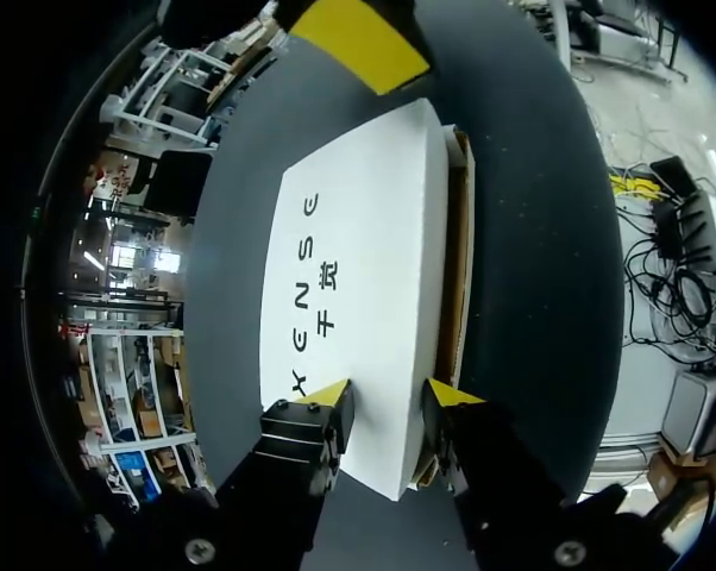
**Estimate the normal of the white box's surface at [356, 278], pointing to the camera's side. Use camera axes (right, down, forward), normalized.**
(-0.67, -0.08, -0.74)

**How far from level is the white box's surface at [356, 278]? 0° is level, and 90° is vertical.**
5 degrees.

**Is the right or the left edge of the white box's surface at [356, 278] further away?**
Left.

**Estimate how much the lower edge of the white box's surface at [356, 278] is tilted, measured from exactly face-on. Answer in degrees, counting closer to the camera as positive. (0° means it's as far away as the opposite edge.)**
8

